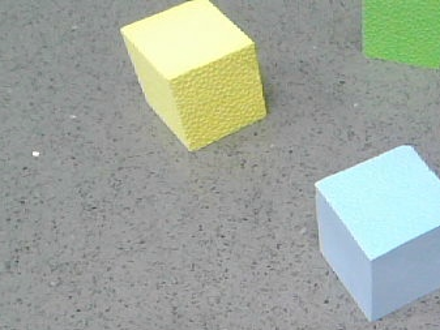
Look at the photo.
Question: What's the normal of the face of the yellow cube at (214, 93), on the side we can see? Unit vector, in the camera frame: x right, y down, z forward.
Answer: x=0.48, y=0.57, z=-0.67

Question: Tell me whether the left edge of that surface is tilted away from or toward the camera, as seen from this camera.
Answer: Toward the camera.

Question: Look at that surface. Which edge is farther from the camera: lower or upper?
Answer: The lower edge.

